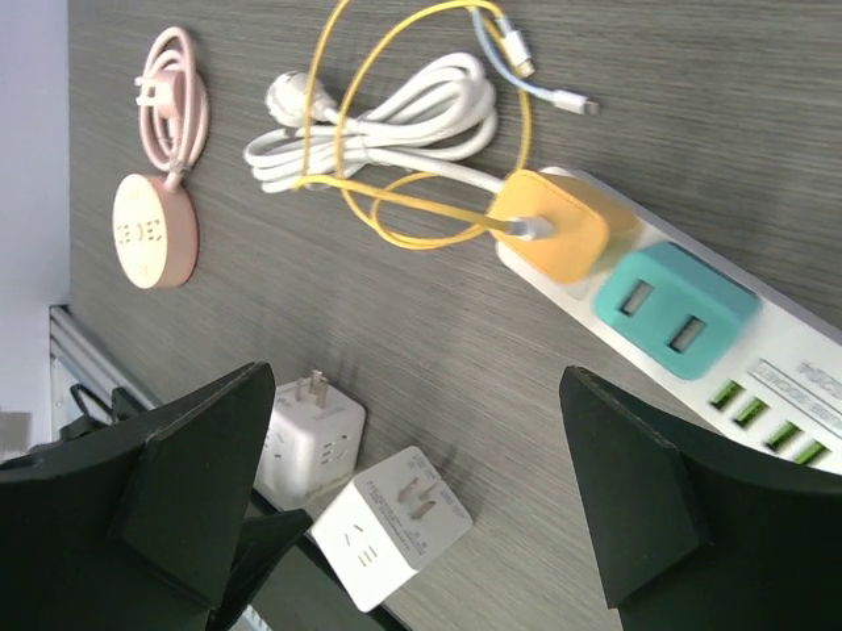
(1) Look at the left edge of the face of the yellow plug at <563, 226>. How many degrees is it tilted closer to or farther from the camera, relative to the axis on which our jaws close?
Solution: 37° farther from the camera
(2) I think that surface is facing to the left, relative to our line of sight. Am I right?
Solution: Yes
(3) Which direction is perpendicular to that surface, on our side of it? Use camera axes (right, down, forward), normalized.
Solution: x=-0.61, y=0.14, z=-0.78
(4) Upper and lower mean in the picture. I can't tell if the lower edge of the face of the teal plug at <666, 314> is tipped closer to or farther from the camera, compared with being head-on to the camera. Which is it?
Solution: Farther from the camera
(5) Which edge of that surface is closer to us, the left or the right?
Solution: The right edge
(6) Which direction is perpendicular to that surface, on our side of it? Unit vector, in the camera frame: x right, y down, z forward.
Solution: x=-0.62, y=0.14, z=-0.77
